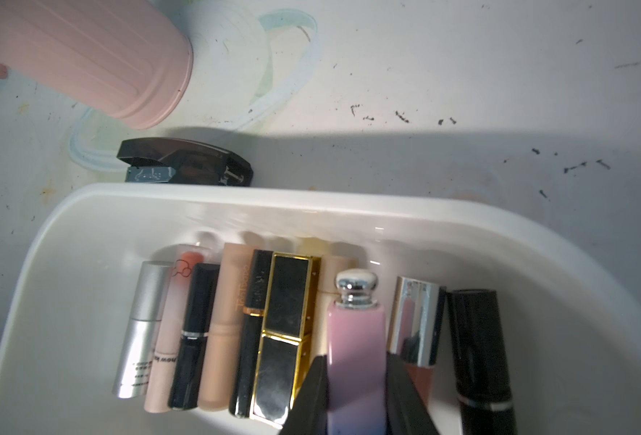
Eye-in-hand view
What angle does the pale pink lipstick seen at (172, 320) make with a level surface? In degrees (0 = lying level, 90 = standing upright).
1 degree
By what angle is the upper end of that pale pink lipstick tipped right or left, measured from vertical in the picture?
11 degrees right
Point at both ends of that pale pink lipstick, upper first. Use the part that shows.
(186, 245) and (155, 413)
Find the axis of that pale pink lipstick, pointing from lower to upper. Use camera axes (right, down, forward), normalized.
(0.12, -0.98, 0.17)
